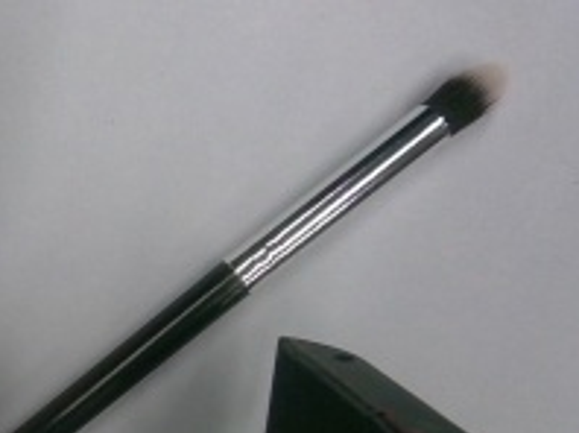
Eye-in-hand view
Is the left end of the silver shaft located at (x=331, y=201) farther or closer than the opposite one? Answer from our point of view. closer
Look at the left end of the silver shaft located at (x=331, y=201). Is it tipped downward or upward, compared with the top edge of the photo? downward
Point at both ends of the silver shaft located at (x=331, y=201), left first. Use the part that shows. (x=238, y=275) and (x=440, y=115)
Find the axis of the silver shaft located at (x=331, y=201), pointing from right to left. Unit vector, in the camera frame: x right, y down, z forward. [-0.75, 0.62, -0.23]
